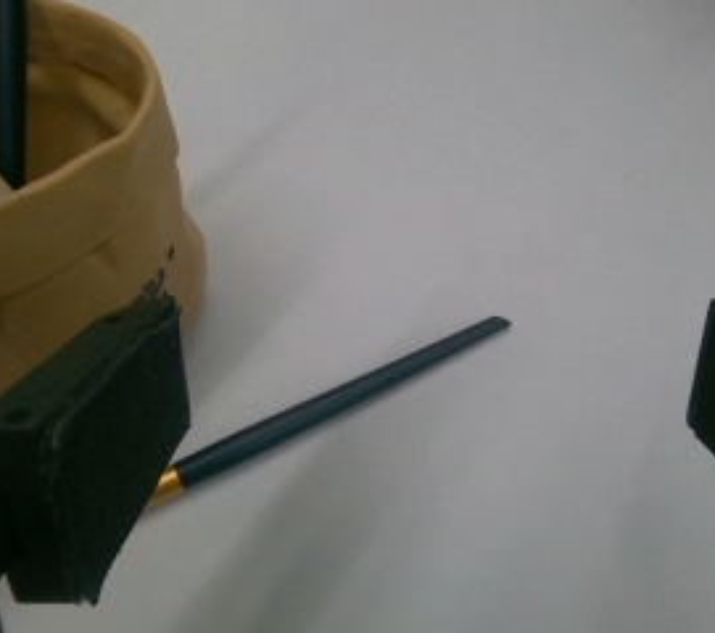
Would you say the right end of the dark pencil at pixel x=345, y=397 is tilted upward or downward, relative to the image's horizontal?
upward
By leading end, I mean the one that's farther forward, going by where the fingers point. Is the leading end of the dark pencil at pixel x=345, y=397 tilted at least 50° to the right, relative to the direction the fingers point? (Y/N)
Y
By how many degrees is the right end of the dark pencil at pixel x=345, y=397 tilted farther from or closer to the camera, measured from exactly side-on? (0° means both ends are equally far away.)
17° farther from the camera
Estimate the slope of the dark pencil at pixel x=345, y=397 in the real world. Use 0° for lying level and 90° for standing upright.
1°
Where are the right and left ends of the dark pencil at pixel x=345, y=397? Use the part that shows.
x=507, y=317 and x=171, y=482
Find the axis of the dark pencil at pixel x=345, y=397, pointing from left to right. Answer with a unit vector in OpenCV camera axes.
[0.86, -0.38, 0.34]
